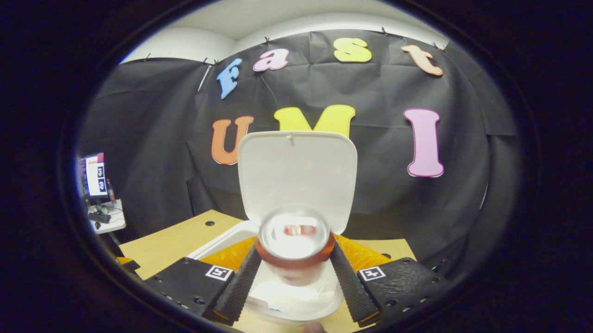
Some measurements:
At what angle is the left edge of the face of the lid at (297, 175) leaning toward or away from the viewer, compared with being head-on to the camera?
away by 16 degrees

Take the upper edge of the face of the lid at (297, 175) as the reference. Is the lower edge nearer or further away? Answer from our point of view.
further away

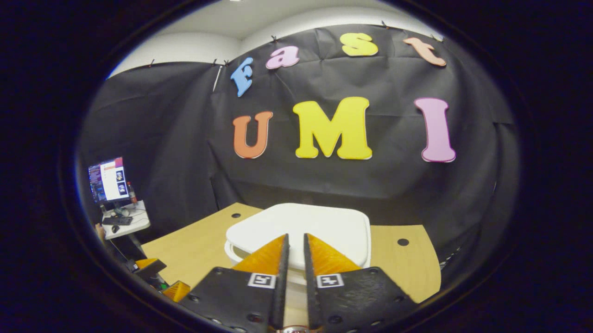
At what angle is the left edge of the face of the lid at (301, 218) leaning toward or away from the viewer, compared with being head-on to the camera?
away by 8 degrees

